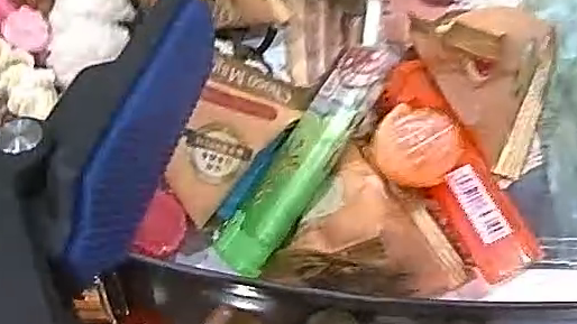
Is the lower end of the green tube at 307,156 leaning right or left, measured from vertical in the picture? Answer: Left
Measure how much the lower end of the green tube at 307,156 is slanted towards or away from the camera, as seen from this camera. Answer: 10° towards the camera
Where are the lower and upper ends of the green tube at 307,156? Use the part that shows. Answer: 231,269 and 381,39
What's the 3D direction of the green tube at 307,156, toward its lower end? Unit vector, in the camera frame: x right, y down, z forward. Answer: (-0.53, 0.83, -0.15)
